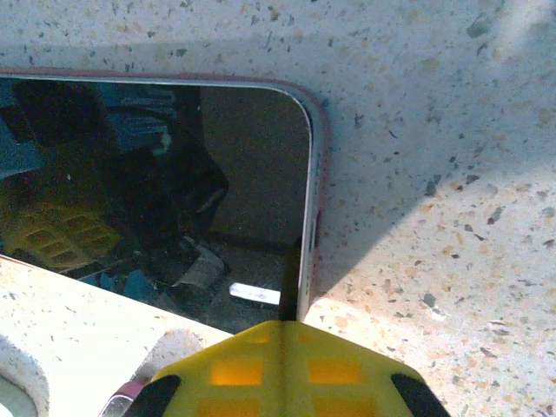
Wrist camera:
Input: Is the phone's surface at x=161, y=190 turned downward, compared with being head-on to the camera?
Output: yes
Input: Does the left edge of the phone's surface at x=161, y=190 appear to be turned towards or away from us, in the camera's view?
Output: away from us
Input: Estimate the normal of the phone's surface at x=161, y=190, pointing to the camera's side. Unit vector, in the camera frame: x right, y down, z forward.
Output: (-0.30, 0.28, -0.91)
